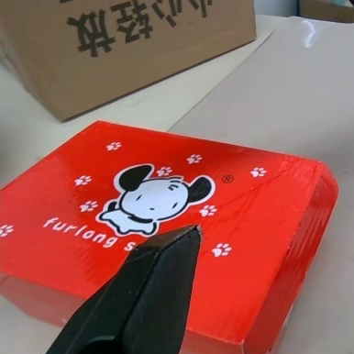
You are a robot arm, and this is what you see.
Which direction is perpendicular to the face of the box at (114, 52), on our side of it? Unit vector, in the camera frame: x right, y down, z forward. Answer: [0.49, 0.36, -0.79]
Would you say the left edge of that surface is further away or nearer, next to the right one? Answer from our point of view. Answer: Nearer.
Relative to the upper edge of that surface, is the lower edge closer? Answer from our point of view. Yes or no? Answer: No.
